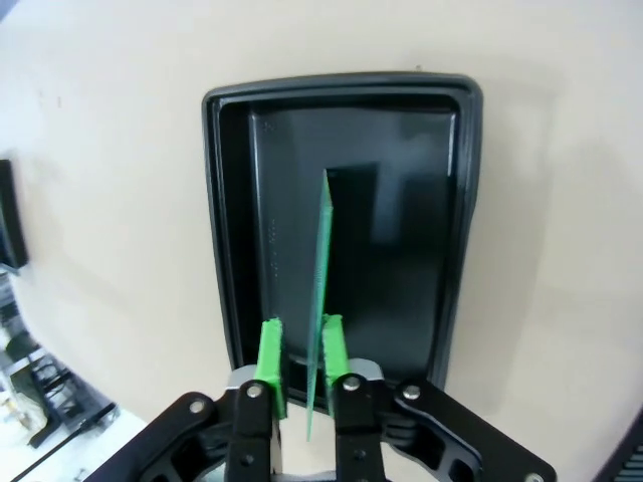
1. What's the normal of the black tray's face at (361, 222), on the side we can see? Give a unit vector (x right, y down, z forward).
x=-0.41, y=0.29, z=-0.86
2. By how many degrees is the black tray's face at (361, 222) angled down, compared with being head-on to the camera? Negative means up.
15
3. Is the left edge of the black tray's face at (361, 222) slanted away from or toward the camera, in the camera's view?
away from the camera
